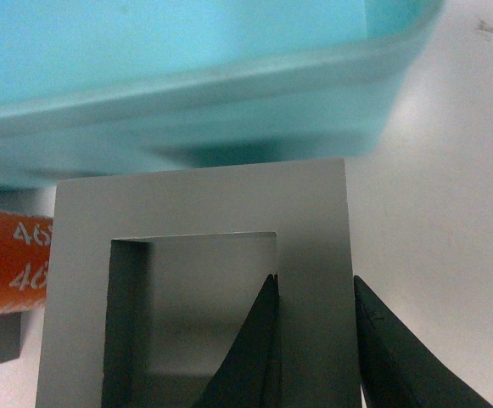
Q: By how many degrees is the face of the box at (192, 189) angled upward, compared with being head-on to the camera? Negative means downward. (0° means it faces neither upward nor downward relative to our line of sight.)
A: 15
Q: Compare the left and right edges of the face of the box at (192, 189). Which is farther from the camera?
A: The left edge.
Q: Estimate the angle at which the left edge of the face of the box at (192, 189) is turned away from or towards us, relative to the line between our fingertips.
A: Away from us by 9 degrees.
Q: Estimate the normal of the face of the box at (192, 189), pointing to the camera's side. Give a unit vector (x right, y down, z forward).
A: (-0.22, -0.19, -0.96)
